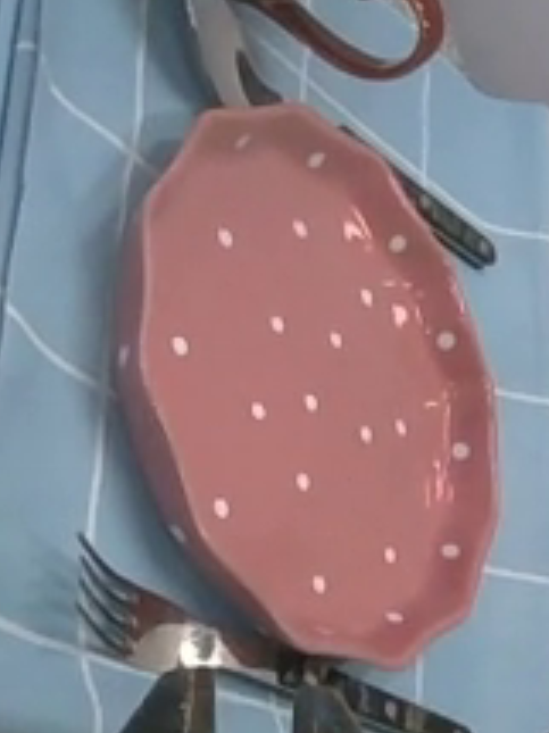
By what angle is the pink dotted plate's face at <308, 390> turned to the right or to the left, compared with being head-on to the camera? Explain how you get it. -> Normal (right, down, forward): x=0.76, y=-0.25, z=-0.60
Result: right by 53°
